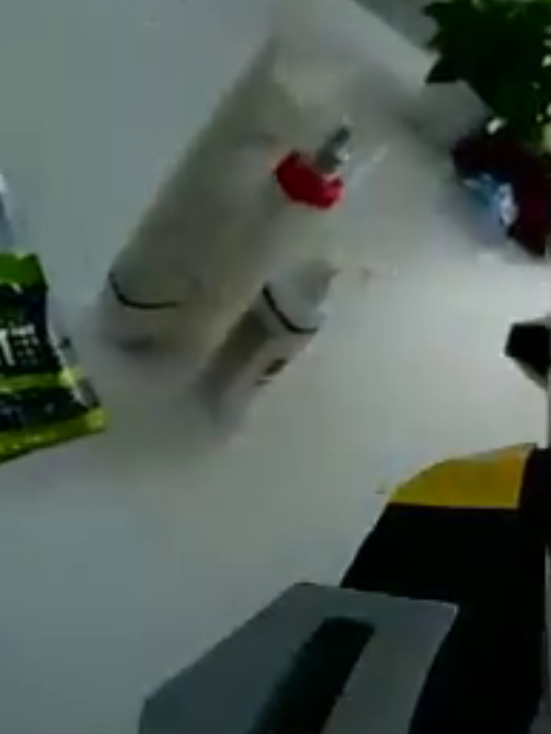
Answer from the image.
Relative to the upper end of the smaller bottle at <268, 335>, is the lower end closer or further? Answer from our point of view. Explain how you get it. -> Ends: lower <206, 406>; upper <332, 264>
Axis, upper to lower (right, down, forward): x=-0.57, y=0.59, z=0.57
Result: further
